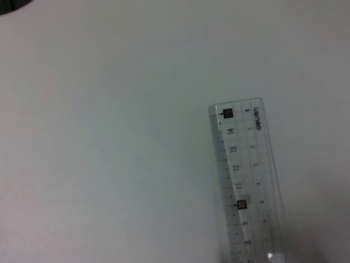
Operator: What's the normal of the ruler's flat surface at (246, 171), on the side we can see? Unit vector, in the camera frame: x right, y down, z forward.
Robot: [-0.06, 0.02, -1.00]
